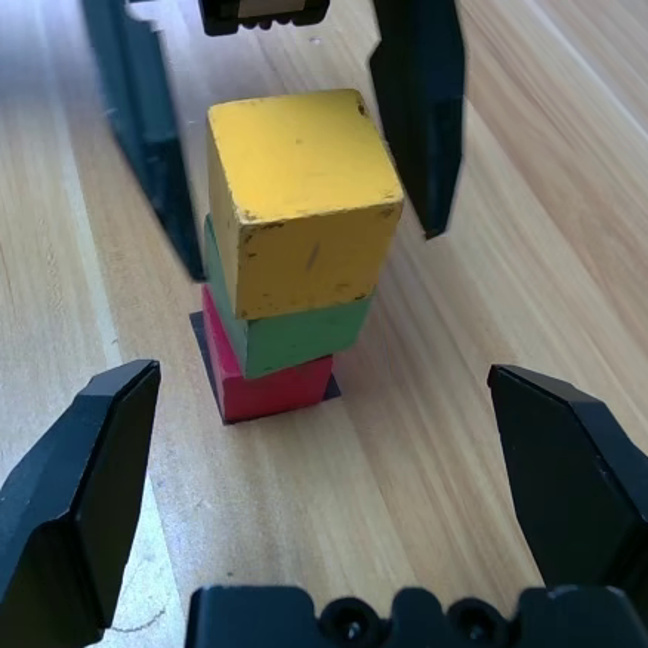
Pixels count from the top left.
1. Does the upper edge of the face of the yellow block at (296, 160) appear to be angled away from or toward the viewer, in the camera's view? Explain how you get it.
Normal (right, down, forward): (0.16, -0.52, -0.84)
Result: Away from the viewer
